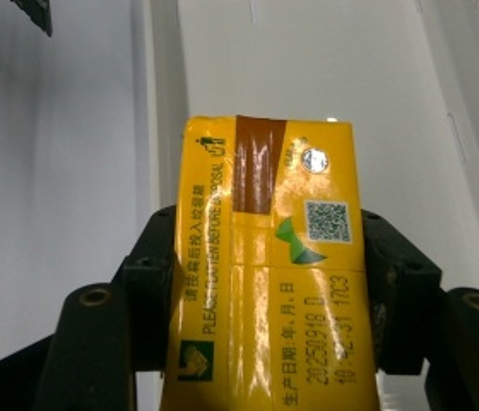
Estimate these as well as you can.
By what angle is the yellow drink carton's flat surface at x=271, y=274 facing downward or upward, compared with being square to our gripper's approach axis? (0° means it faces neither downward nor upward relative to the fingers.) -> 37° up
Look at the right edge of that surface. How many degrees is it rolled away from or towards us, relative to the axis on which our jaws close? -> 1° away
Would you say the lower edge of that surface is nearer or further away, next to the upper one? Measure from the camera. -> Nearer
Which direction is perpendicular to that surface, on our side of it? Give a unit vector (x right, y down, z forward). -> x=0.05, y=-0.32, z=-0.95
